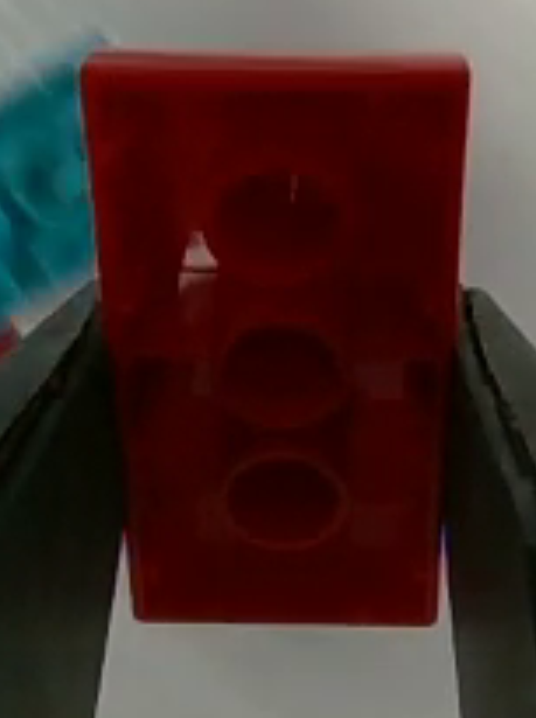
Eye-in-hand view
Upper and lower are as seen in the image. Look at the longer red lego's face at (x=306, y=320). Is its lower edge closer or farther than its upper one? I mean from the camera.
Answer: Farther.
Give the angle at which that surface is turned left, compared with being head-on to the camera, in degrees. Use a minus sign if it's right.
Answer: -2
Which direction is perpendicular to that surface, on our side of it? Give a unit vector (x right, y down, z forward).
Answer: x=0.00, y=0.49, z=-0.87
